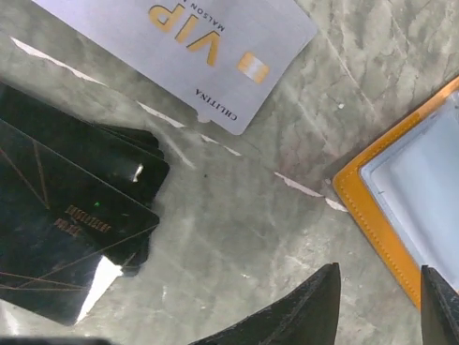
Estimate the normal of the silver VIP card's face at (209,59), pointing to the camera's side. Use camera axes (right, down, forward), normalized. [0.05, 0.05, -1.00]
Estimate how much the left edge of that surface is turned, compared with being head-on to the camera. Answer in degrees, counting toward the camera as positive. 2
